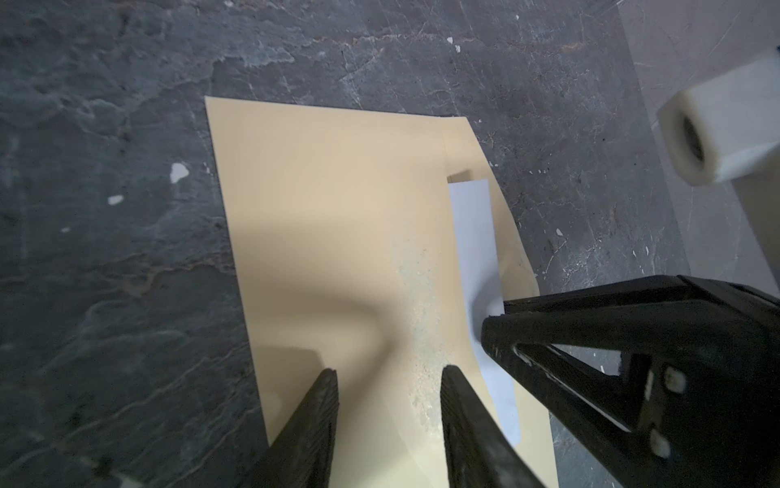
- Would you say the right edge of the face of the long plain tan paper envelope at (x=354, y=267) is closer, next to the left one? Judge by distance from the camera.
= no
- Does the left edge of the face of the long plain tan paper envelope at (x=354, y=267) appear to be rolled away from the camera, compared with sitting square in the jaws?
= no
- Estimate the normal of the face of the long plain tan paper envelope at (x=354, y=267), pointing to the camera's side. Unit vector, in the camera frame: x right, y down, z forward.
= (0.52, -0.15, -0.84)
